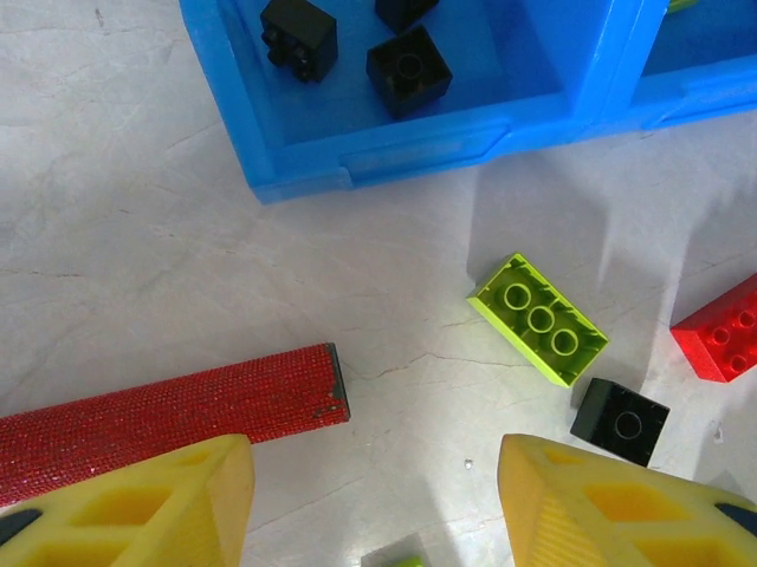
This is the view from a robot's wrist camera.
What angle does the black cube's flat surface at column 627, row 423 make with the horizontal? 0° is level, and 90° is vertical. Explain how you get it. Normal (right, down, forward): [0.05, -0.08, -1.00]
Up: [0.06, -0.08, -1.00]
Result: 1°
